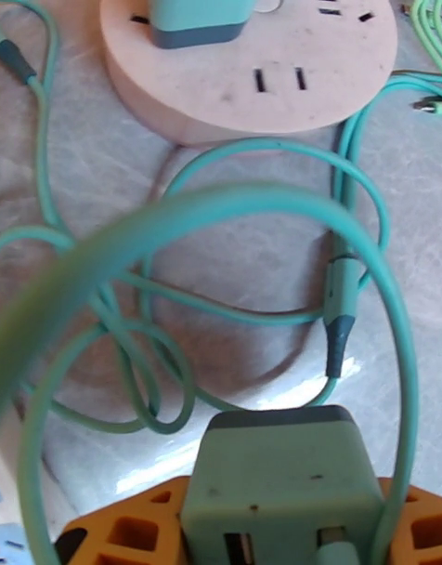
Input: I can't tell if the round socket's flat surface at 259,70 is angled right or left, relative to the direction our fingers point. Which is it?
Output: Right
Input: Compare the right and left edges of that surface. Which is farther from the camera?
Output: Right
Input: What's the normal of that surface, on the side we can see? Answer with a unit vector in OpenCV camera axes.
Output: x=0.15, y=0.07, z=-0.99
